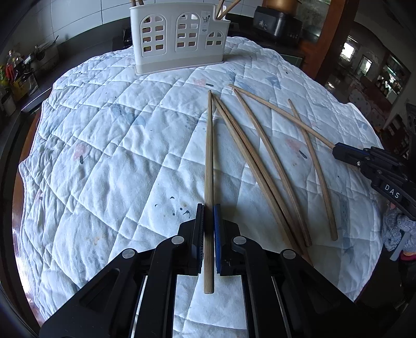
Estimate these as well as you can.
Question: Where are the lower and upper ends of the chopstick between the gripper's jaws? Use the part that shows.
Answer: <208, 293> and <209, 90>

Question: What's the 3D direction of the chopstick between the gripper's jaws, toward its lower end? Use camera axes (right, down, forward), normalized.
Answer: x=-0.01, y=0.83, z=-0.56

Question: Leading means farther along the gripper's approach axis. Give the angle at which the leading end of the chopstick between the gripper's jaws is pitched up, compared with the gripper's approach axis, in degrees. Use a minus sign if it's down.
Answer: 40

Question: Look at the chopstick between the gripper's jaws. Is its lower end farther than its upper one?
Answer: nope

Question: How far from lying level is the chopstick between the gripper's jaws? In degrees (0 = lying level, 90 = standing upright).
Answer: 3 degrees

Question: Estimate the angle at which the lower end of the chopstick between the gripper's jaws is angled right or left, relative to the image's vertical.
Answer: 0 degrees

